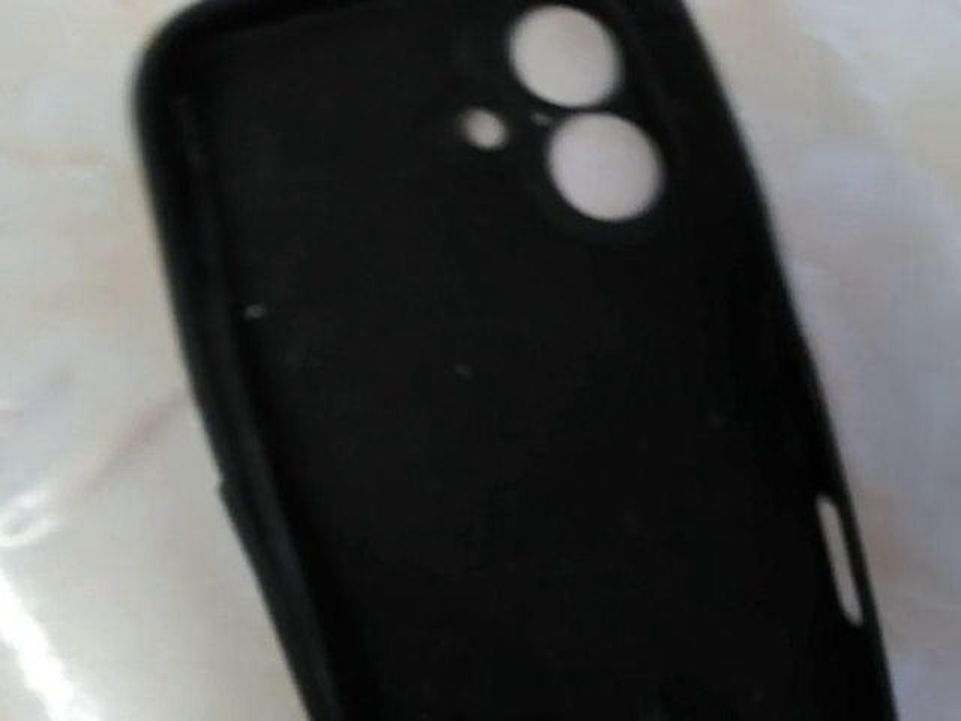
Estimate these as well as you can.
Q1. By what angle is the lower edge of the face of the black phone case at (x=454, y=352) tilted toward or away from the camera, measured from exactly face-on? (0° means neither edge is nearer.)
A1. 5 degrees toward

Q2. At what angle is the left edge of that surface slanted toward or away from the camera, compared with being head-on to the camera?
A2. 8 degrees toward

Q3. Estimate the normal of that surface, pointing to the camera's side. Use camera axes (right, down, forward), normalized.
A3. [0.17, -0.07, -0.98]

